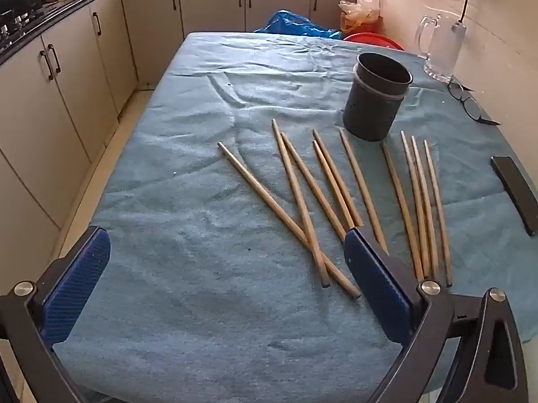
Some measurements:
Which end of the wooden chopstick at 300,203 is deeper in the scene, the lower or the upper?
The upper end.
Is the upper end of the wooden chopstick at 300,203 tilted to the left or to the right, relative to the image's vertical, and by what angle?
To the left by 18°.
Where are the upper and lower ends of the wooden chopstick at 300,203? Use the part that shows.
271,119 and 326,287
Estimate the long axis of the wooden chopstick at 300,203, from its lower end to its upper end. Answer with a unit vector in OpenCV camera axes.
(-0.19, -0.79, 0.58)
